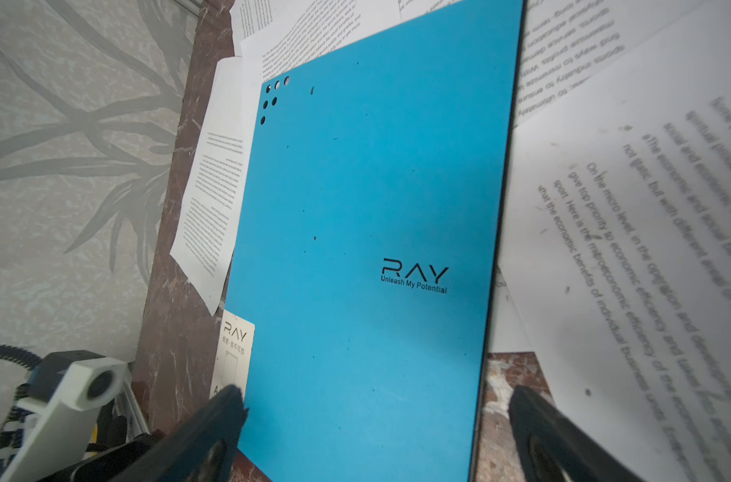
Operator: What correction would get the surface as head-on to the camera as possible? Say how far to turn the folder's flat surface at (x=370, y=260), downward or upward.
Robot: Turn it down by 6°.
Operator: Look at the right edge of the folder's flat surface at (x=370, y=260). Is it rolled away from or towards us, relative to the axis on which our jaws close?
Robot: Towards.
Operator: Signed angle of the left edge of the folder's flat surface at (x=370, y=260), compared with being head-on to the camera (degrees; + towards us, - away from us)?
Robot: -34
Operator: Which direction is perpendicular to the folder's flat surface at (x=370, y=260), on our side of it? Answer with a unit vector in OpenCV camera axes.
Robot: [-0.57, -0.14, -0.81]
